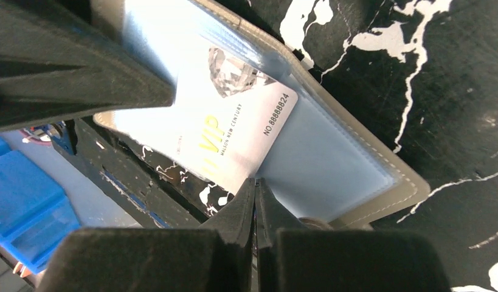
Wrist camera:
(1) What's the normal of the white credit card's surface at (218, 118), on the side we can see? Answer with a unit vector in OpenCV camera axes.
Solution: (-0.40, 0.56, -0.73)
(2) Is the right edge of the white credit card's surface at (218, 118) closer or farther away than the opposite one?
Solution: closer
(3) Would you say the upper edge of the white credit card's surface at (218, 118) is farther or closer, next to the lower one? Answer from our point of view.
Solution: closer
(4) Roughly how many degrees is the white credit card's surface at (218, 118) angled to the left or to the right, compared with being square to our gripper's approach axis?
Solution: 23° to the left
